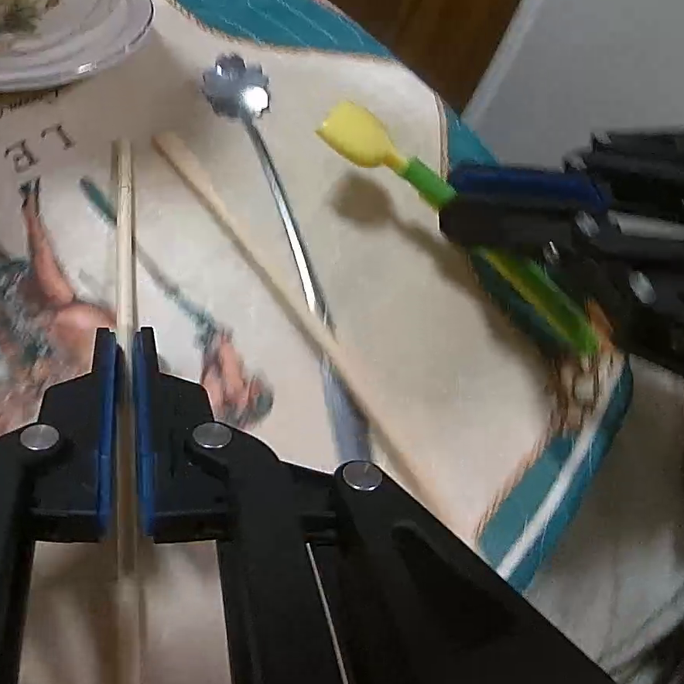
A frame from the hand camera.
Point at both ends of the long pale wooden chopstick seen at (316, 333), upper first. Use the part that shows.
(157, 135) and (456, 537)
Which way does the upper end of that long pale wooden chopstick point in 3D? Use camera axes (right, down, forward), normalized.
[-0.61, -0.79, 0.04]
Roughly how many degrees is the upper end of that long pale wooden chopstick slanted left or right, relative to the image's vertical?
37 degrees left
